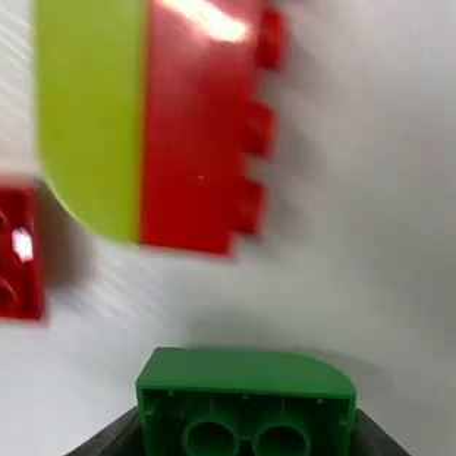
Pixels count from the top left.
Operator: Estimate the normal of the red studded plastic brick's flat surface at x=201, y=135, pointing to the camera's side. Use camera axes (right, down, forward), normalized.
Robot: (-0.06, 0.21, -0.98)
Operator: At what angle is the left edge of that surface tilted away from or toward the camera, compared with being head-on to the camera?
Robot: 6° away from the camera
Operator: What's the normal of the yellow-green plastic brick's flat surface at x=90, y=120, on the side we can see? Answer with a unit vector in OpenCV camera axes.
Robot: (-0.10, 0.21, -0.97)
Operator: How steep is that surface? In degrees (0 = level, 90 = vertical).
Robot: 0°
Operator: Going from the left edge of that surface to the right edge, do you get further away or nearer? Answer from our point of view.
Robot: Nearer
